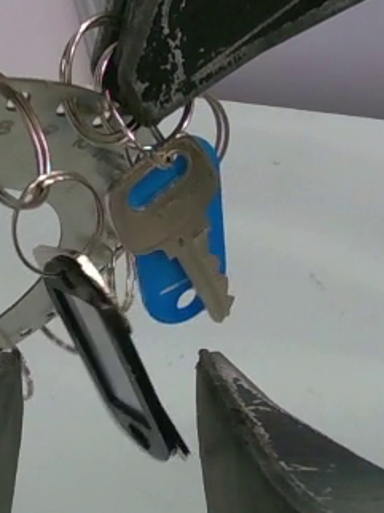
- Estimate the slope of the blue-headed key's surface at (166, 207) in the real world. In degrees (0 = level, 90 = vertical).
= 75 degrees.
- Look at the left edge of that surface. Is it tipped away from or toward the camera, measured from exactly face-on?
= Toward.
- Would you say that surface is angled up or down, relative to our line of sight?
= Down.
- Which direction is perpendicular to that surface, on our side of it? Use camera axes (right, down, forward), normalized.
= (0.46, 0.32, -0.83)
